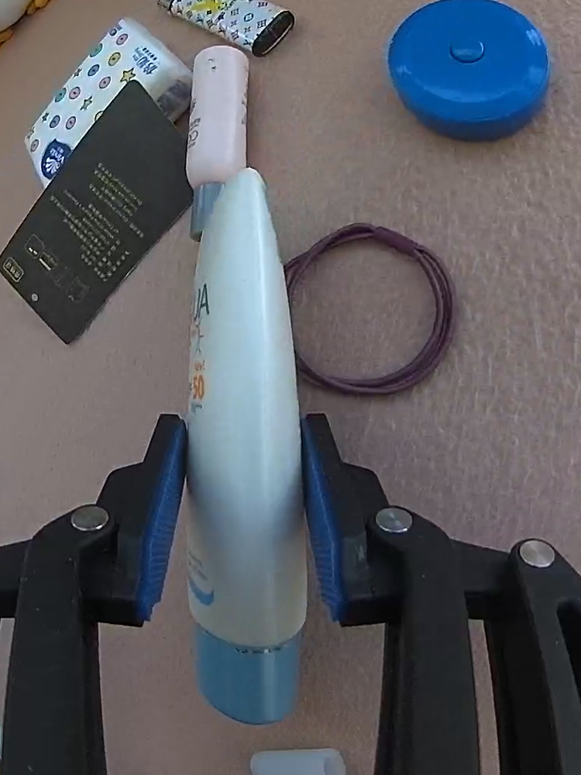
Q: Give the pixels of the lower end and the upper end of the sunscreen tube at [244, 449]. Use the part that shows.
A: [251, 723] and [237, 169]
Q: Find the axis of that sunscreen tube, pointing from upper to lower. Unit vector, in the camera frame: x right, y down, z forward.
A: x=0.04, y=0.99, z=-0.10
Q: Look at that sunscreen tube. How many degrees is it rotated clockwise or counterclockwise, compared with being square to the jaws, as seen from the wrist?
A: 2 degrees counterclockwise
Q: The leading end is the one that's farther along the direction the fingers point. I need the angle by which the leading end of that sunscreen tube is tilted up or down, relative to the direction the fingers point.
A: 60 degrees up
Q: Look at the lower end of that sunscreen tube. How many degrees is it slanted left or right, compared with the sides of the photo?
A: 1 degree right
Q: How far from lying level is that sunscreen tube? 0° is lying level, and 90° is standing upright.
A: 2 degrees
